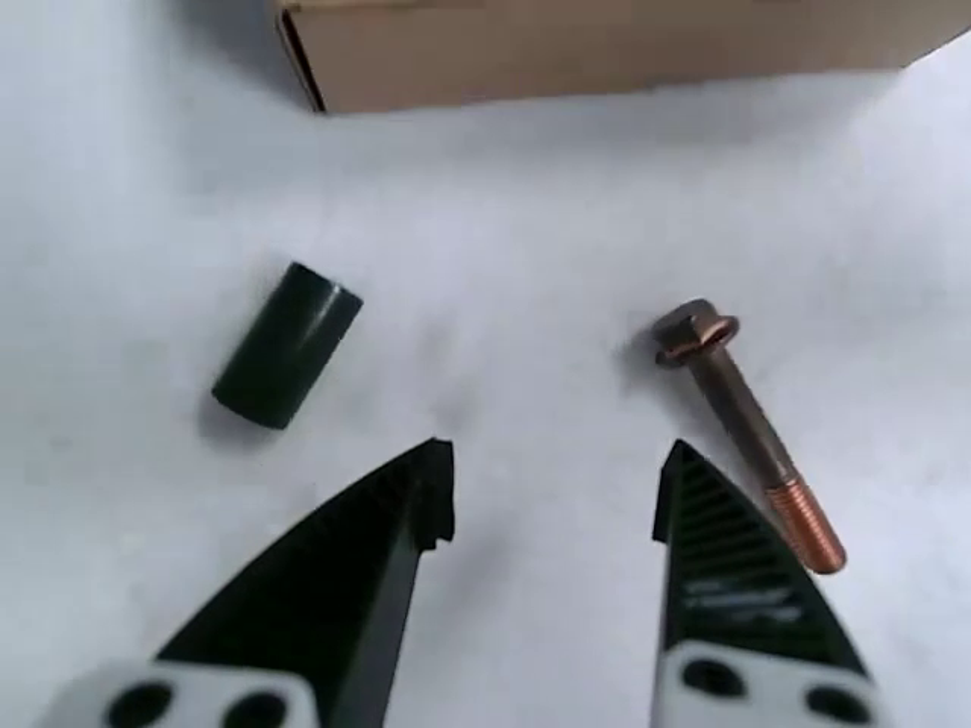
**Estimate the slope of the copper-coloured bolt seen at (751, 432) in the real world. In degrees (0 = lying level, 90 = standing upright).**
7°

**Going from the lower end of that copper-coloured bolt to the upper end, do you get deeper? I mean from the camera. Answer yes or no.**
no

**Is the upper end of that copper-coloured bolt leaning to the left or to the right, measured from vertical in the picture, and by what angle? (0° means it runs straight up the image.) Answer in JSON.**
{"direction": "left", "degrees": 31}

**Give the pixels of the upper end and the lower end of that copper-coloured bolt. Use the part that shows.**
(677, 307) and (834, 573)

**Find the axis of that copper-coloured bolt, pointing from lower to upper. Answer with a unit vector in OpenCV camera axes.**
(-0.53, -0.84, -0.10)

